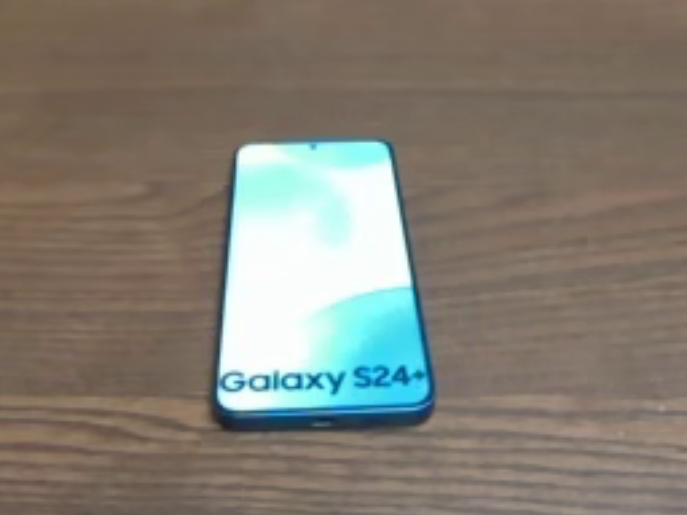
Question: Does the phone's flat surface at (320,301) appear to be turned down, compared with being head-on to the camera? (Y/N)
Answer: N

